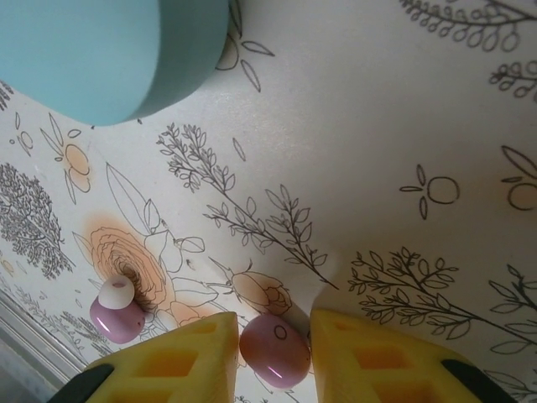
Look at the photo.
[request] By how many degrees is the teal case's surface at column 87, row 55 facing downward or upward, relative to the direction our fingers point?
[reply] 7° downward
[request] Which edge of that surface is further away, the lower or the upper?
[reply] the lower edge
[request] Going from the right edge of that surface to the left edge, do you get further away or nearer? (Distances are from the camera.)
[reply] further away
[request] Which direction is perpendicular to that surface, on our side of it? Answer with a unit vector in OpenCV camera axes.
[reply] (-0.39, 0.49, -0.78)
